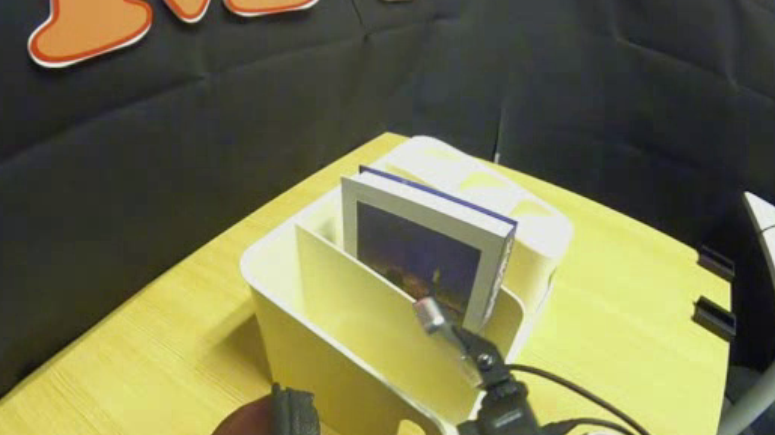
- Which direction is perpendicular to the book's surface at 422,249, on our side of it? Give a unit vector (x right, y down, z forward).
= (-0.58, 0.41, -0.71)
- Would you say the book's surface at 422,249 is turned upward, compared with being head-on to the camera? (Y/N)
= N
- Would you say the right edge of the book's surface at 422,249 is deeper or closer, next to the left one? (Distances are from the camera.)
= Closer
